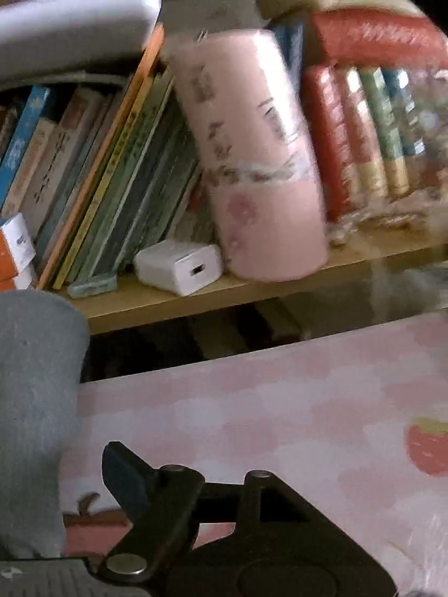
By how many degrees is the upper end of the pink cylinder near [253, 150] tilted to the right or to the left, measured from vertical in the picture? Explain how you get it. Ends: upper [207, 24]; lower [279, 282]
Result: 16 deg left
